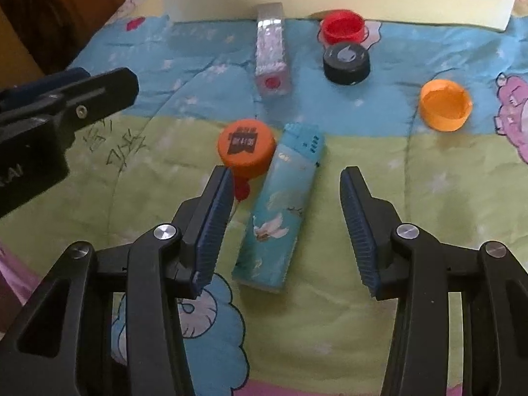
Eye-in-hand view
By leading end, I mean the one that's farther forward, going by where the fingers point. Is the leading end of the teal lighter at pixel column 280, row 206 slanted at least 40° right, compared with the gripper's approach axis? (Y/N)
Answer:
N
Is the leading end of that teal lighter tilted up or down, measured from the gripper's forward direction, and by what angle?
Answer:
up by 35°
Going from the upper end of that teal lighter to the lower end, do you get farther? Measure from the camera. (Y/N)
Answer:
N
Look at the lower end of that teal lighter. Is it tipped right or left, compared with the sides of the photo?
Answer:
left
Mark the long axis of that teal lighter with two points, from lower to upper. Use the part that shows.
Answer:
column 253, row 287 and column 306, row 123
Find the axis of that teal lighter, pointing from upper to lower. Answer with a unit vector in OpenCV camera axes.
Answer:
(-0.31, 0.89, -0.32)
